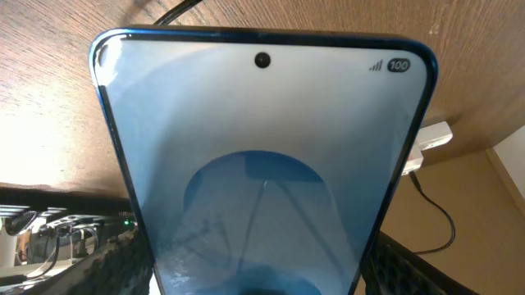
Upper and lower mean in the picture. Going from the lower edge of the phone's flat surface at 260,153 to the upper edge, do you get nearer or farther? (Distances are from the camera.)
Nearer
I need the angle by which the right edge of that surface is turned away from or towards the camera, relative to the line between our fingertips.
Towards the camera by 1°
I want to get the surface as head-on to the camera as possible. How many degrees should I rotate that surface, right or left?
Turn it right by 2°
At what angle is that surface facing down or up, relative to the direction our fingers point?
Down by 3°
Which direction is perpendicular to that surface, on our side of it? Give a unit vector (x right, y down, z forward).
(-0.02, 0.48, -0.87)
